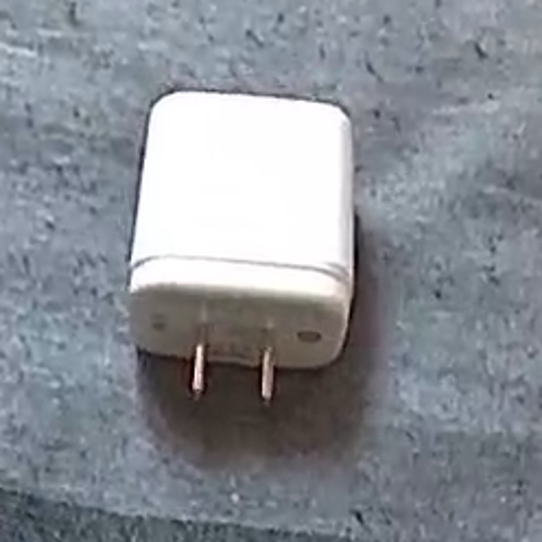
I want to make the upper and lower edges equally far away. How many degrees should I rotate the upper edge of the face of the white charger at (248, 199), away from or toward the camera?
turn it toward the camera by 38 degrees
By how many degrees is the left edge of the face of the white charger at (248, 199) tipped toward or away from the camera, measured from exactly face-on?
toward by 3 degrees
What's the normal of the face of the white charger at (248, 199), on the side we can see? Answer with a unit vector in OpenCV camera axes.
x=0.06, y=-0.57, z=-0.82
